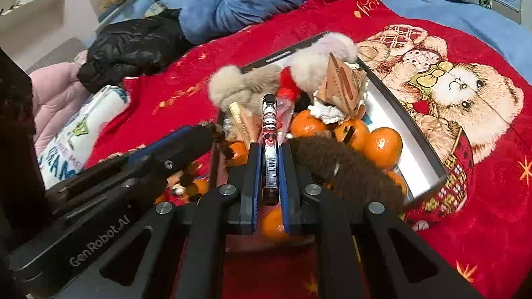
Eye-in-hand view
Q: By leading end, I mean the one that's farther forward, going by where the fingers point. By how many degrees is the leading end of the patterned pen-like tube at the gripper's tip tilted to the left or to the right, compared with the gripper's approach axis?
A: 1° to the left
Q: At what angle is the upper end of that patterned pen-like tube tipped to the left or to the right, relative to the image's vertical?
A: 2° to the left
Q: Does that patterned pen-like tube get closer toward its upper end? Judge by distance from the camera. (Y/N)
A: N
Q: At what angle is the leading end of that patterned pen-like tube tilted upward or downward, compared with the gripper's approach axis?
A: 25° upward
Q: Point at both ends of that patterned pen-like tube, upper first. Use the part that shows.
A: x=268, y=93 and x=272, y=205
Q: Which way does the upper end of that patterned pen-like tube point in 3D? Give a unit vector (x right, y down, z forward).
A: (-0.01, -0.82, 0.57)
